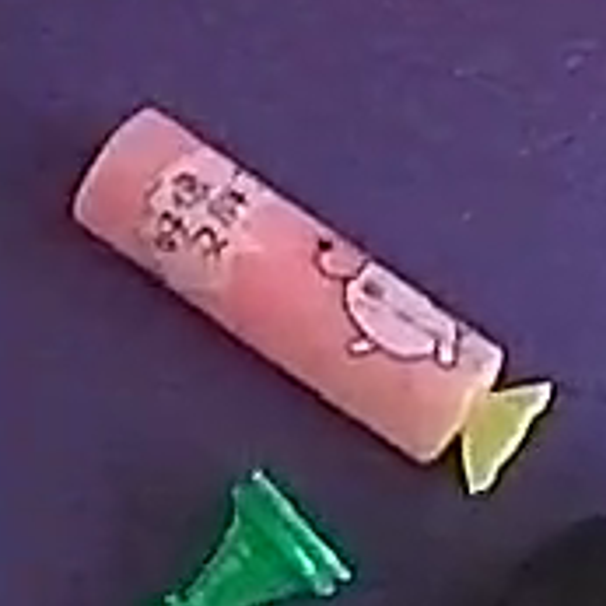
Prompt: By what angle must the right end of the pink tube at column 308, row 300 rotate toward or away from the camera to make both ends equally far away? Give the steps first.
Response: Ends: right column 518, row 446; left column 100, row 151
Axis, left to right (right, down, forward): (0.81, 0.58, -0.08)
Result: turn it away from the camera by 4°

